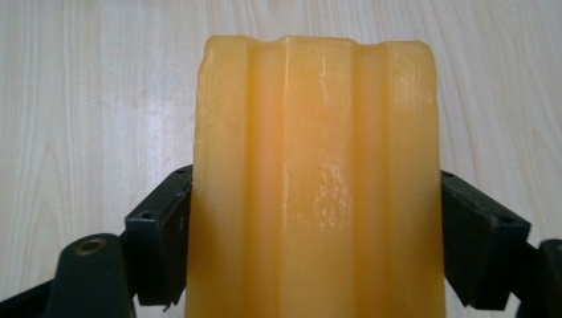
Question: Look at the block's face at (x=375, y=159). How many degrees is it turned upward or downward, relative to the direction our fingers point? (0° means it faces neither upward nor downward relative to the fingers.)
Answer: 23° up

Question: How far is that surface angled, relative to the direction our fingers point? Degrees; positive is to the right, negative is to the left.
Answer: -1

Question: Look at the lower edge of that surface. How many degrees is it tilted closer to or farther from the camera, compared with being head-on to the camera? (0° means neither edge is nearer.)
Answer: 5° closer

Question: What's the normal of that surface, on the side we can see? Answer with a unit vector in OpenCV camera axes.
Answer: (0.00, -0.08, -1.00)

